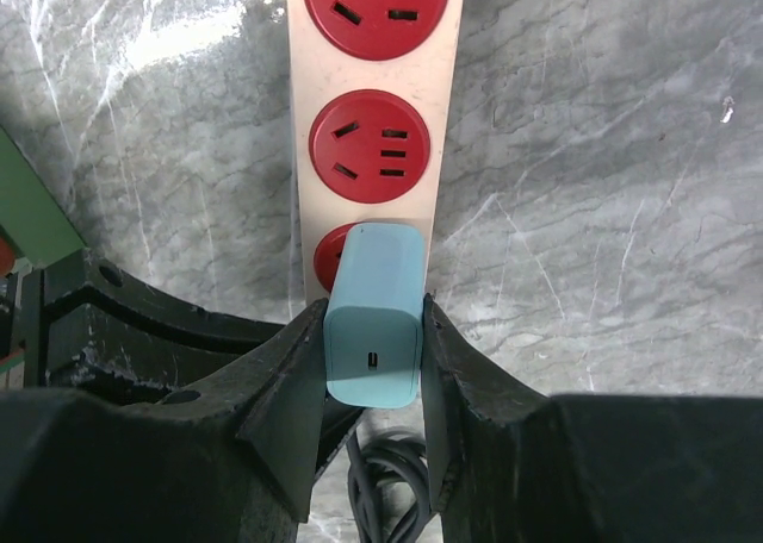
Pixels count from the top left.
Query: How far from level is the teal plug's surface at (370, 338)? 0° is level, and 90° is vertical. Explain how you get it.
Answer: Normal (right, down, forward): [-0.11, 0.50, -0.86]
Up: [-0.17, 0.53, -0.83]
Result: 4°
